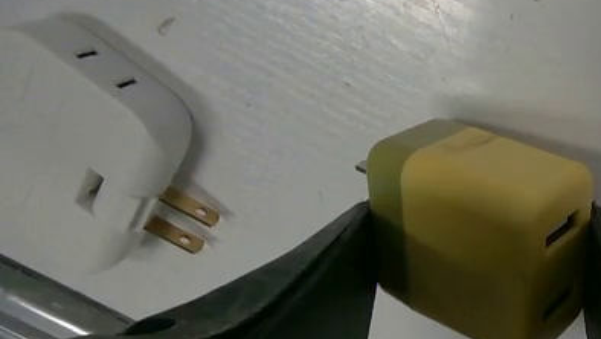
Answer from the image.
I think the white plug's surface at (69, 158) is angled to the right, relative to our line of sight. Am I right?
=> No
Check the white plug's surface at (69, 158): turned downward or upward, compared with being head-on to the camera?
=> Down
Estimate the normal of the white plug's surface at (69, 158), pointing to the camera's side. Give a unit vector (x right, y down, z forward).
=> (-0.47, 0.41, -0.78)
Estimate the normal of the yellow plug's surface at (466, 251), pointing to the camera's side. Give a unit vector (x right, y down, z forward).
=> (-0.75, 0.34, -0.57)
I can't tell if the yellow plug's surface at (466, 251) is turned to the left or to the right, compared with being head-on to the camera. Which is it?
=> Left
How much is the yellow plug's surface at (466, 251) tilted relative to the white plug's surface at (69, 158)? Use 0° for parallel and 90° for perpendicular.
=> 21°
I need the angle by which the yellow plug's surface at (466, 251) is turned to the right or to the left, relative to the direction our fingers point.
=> Left by 35°
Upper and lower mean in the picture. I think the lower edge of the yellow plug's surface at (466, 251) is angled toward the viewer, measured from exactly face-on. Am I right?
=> No
